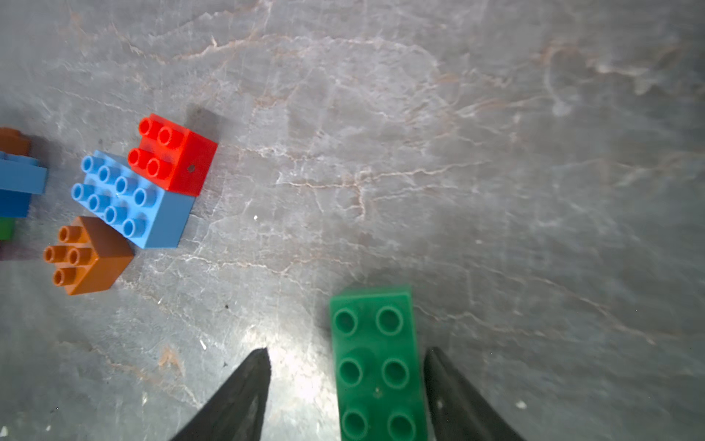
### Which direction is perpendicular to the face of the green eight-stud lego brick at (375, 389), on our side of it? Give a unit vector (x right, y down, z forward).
(-0.17, -0.08, -0.98)

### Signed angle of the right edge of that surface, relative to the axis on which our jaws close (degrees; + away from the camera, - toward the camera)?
-11

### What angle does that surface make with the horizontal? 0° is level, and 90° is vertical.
6°

